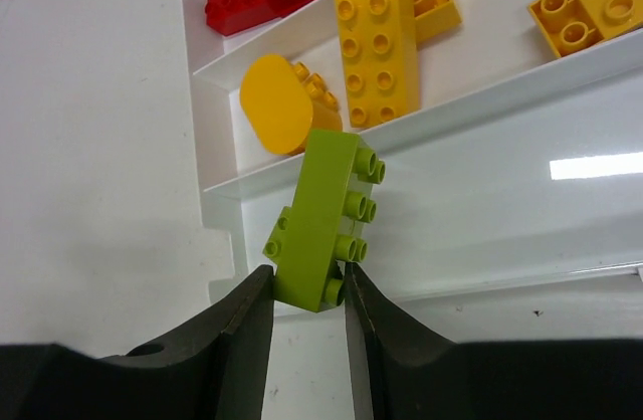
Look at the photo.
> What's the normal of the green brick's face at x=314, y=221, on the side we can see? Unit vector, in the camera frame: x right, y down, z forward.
x=-0.32, y=-0.17, z=-0.93
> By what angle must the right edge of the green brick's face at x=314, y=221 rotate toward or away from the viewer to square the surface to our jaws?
Turn it away from the viewer by 18°
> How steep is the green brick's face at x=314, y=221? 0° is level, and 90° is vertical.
14°
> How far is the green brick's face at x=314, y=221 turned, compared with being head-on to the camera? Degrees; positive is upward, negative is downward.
9
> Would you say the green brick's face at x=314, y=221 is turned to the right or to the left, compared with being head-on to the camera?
To the left
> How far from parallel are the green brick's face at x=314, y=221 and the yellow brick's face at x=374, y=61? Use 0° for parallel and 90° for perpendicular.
36°
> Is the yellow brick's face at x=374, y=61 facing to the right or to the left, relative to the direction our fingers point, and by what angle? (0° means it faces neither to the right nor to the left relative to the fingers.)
To the left by 30°
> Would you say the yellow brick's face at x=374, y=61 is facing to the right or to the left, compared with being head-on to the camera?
To the left
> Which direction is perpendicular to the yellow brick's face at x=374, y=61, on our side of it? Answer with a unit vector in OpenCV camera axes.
x=-0.48, y=0.40, z=-0.78
